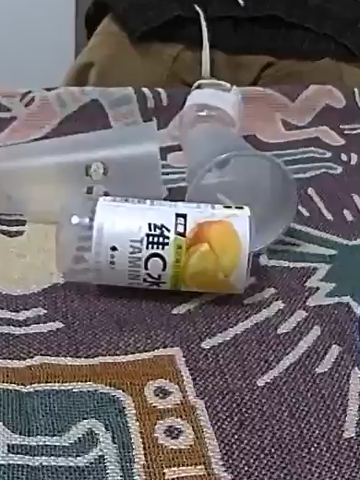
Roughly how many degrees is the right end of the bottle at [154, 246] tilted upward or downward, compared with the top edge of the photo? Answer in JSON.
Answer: {"direction": "down", "degrees": 6}
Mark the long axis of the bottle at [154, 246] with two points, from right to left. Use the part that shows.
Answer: [251, 255] and [56, 234]
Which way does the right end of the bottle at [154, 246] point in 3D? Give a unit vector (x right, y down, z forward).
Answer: (0.99, 0.11, 0.01)
